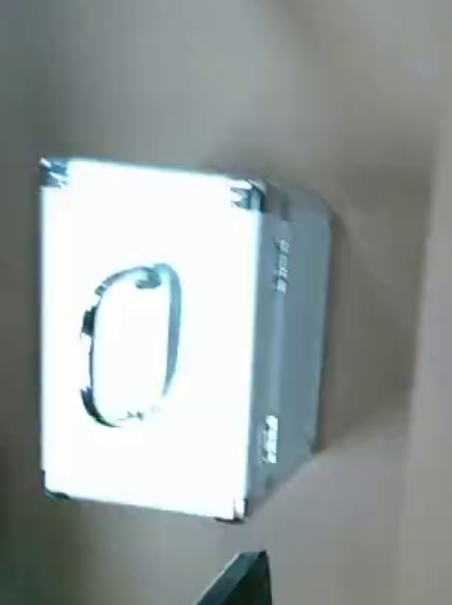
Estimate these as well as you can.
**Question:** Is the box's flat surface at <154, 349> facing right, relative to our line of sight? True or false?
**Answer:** false

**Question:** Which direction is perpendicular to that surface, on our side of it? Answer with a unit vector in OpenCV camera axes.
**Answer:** (-0.42, 0.04, -0.91)

